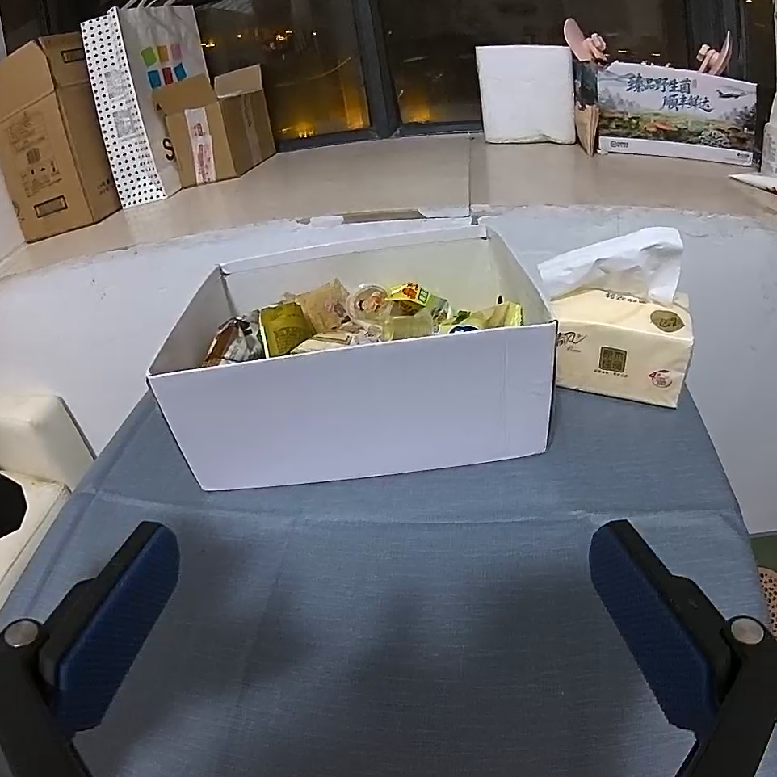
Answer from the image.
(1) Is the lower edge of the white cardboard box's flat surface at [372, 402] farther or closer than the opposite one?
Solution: Farther
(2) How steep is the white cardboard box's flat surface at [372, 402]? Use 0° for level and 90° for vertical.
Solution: 90°
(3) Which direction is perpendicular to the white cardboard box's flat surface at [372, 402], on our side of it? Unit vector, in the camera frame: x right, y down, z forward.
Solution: (0.04, 0.60, -0.80)
